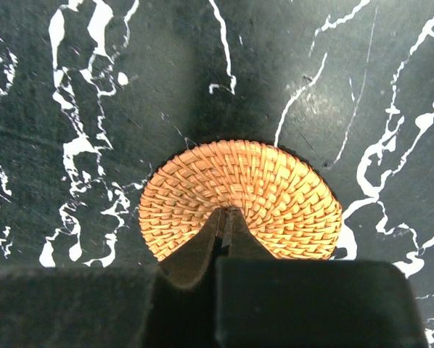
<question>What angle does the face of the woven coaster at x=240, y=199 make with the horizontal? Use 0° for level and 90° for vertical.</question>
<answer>6 deg.</answer>
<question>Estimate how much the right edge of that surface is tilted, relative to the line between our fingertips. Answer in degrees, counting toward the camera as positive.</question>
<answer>3</answer>
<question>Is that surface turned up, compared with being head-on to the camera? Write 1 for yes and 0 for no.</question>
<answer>0</answer>
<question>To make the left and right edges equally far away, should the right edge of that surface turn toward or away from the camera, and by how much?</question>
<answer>Turn it away from the camera by 3 deg.</answer>
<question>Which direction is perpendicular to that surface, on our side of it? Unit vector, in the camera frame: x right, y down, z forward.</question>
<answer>[-0.12, 0.46, -0.88]</answer>
